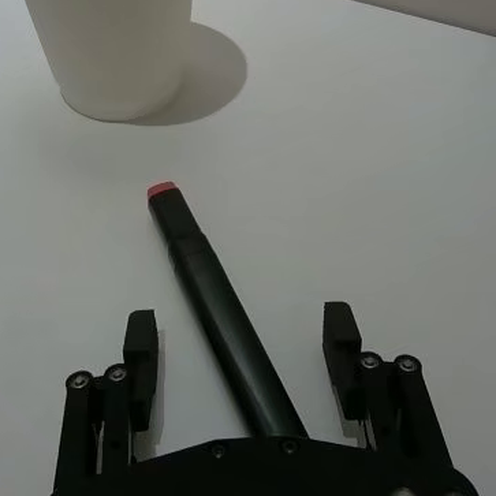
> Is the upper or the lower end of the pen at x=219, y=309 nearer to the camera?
The lower end
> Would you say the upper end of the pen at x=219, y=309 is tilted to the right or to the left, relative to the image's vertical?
To the left
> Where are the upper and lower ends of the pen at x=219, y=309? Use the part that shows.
x=158, y=184 and x=287, y=448
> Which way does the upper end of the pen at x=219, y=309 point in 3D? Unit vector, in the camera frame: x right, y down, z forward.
x=-0.44, y=-0.76, z=0.48
